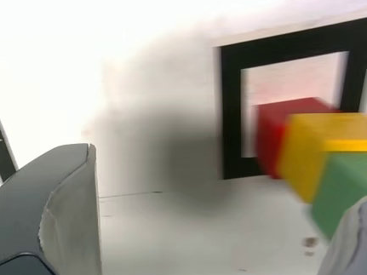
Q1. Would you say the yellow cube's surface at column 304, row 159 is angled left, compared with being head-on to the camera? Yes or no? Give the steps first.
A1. Normal (right, down, forward): [-0.98, 0.05, -0.17]
Result: Yes

